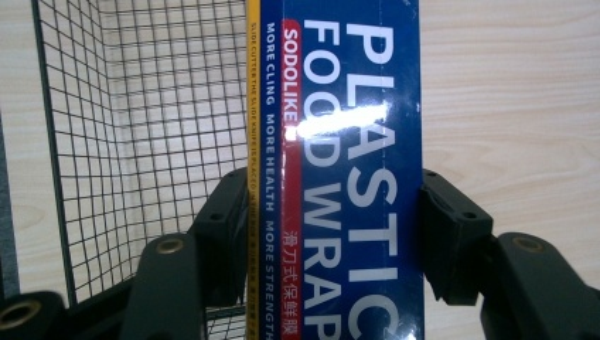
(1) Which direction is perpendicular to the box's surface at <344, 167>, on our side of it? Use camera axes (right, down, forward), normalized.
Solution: (0.13, -0.08, -0.99)
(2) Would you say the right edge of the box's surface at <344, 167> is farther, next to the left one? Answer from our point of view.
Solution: yes
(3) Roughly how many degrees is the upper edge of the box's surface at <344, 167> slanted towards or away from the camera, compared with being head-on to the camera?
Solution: 5° away from the camera
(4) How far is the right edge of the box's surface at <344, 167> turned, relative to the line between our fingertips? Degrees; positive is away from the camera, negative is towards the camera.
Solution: 8
